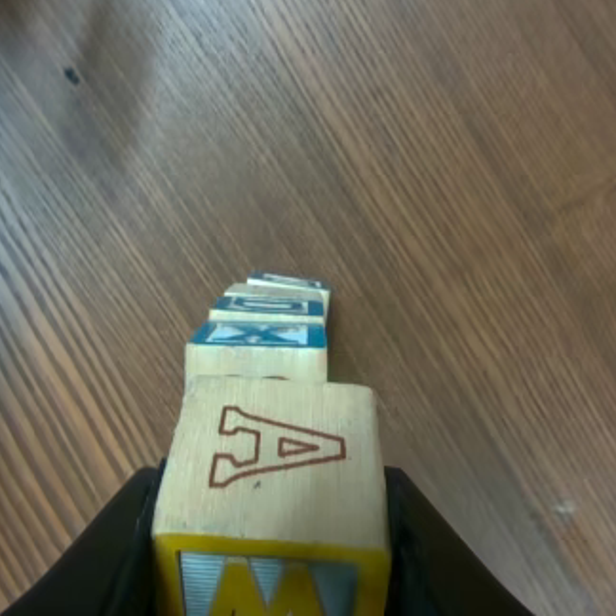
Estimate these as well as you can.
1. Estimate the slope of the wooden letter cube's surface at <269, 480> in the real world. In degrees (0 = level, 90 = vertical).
58 deg
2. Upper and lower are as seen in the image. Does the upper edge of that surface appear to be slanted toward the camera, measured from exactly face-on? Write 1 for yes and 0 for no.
0
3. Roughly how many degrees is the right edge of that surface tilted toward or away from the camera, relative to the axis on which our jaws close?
0 deg
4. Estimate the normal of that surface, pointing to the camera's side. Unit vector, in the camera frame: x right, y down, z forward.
(0.03, -0.77, -0.64)
